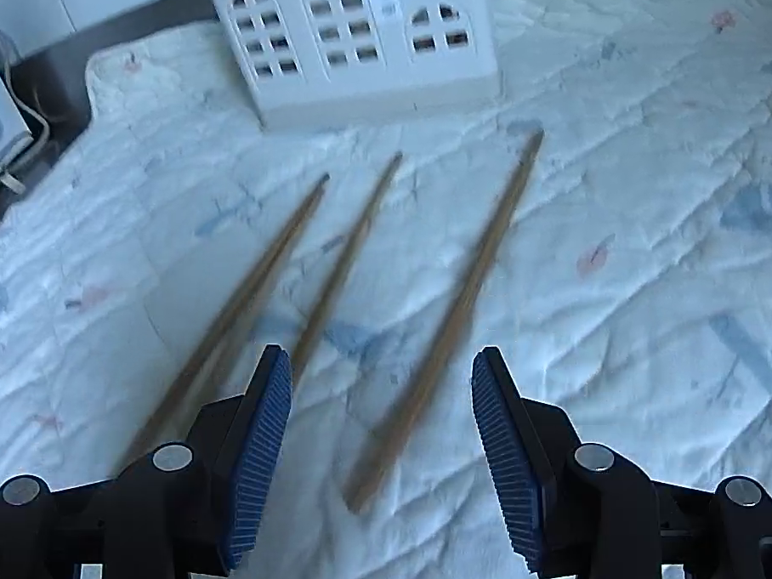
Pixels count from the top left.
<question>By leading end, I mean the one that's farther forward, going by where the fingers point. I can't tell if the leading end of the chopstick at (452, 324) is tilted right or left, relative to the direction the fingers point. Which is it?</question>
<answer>Right</answer>
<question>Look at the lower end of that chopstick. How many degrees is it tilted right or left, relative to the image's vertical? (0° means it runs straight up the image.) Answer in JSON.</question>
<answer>{"direction": "left", "degrees": 26}</answer>
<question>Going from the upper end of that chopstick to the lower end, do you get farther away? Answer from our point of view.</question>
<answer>Nope</answer>
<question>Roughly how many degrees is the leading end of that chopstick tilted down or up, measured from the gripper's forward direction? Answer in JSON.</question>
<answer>{"direction": "up", "degrees": 33}</answer>
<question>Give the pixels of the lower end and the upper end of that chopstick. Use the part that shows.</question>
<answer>(354, 512) and (539, 130)</answer>
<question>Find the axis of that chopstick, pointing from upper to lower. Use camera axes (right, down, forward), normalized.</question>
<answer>(-0.44, 0.72, -0.53)</answer>
